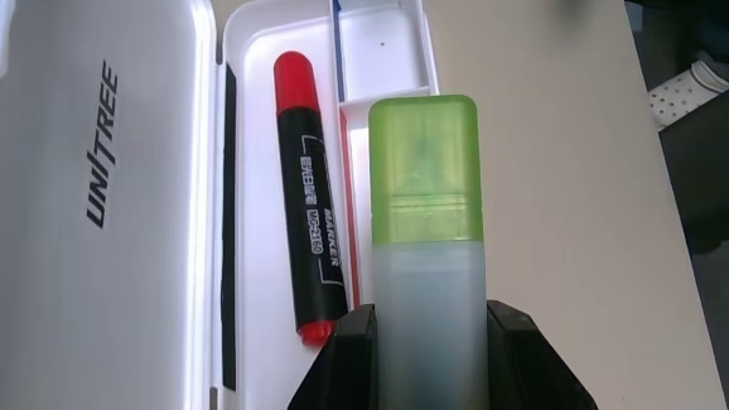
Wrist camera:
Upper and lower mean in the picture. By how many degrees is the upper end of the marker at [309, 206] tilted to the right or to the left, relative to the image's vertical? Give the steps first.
Ends: upper [289, 52]; lower [326, 344]
Result: left by 7 degrees
